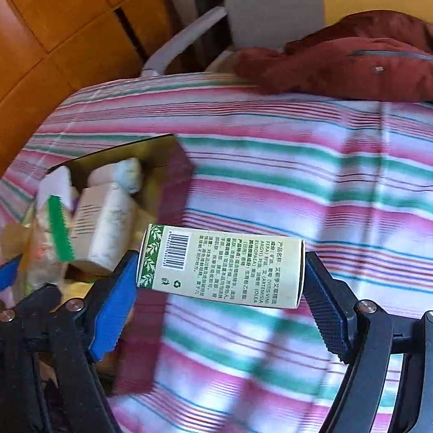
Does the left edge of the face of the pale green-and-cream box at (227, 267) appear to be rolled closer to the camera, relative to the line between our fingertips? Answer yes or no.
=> no
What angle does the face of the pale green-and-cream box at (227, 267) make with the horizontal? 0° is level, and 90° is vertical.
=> 11°
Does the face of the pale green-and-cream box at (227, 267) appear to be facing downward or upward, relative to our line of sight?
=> up
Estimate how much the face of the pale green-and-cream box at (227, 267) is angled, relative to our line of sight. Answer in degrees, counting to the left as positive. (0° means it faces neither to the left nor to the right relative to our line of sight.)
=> 7
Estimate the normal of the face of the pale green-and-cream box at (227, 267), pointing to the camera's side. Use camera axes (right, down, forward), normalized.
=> [-0.16, -0.42, -0.89]
